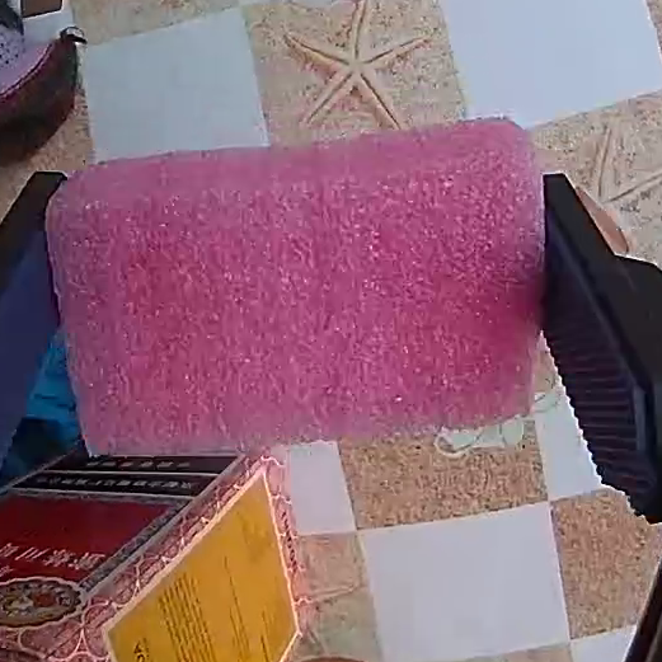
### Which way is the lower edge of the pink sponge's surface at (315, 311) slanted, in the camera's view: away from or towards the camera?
away

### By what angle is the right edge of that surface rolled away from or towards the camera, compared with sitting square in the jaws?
2° towards

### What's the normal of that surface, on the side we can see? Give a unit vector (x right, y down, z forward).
(0.01, 0.34, -0.94)

